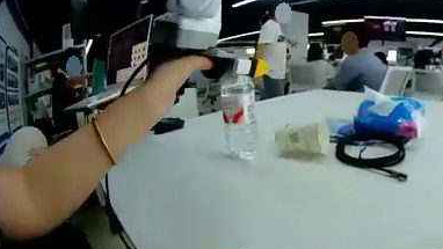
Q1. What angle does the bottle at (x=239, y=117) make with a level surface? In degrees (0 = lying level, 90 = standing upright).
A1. 88 deg.

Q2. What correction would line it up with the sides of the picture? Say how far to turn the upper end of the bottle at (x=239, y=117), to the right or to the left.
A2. Turn it right by 6 deg.

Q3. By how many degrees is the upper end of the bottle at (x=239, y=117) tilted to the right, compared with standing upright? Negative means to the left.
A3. 0

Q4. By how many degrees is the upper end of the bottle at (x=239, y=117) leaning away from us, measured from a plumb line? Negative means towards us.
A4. -2

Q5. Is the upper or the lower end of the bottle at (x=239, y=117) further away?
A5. Lower.

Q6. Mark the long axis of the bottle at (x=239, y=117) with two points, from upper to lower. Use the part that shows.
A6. (x=236, y=75) and (x=244, y=158)

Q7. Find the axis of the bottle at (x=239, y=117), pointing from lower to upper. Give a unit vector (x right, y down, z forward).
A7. [-0.13, -0.96, -0.25]

